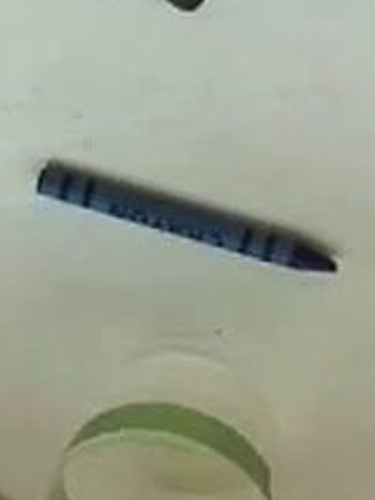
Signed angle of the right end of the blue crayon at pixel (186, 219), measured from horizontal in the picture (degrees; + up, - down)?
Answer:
-16
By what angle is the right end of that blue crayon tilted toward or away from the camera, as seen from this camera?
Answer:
1° toward.
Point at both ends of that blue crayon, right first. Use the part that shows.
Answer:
(338, 264) and (37, 175)
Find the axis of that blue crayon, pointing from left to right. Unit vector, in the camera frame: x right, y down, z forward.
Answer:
(0.96, 0.28, -0.01)
